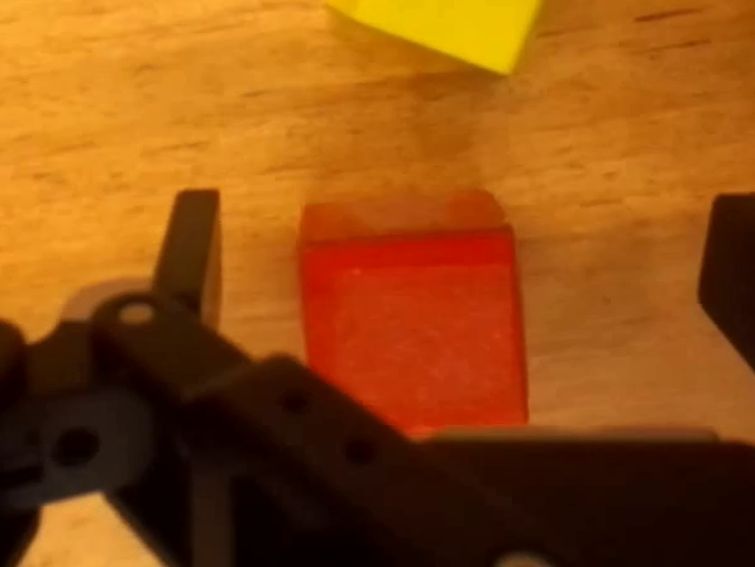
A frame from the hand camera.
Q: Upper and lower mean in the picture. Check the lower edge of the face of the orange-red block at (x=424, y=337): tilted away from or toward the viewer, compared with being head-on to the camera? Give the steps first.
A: Normal (right, down, forward): [0.02, 0.34, -0.94]
Result: Away.
